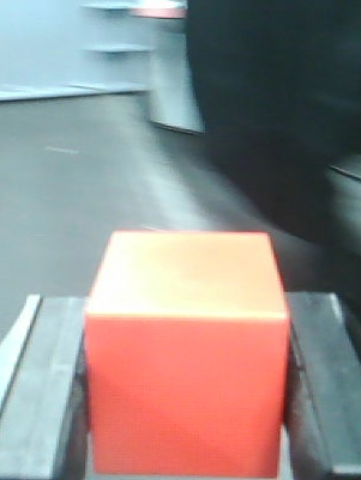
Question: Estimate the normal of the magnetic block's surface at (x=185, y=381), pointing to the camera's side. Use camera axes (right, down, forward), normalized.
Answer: x=-0.05, y=0.43, z=-0.90

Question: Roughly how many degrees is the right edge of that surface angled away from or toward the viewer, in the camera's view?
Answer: toward by 3 degrees

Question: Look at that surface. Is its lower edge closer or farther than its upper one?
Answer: farther

